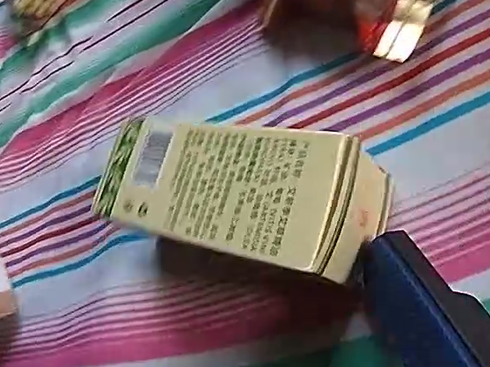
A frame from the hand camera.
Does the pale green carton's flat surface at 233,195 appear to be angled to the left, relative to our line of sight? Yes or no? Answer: yes
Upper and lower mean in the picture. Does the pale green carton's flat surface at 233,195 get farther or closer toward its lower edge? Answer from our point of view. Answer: closer
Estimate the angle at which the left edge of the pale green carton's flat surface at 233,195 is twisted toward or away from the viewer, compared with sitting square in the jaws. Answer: away by 43 degrees
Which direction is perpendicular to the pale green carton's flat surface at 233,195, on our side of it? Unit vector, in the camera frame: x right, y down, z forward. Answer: x=-0.56, y=-0.27, z=-0.78
